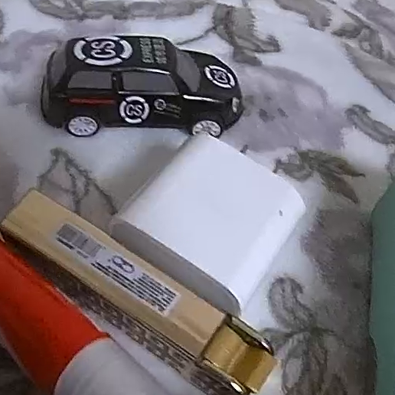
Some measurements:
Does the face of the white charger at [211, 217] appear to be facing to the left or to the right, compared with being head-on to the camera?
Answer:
right
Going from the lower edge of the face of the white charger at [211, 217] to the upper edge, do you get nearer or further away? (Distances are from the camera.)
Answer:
further away
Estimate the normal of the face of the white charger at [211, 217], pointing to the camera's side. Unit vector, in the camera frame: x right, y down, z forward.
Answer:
(0.20, -0.58, -0.79)
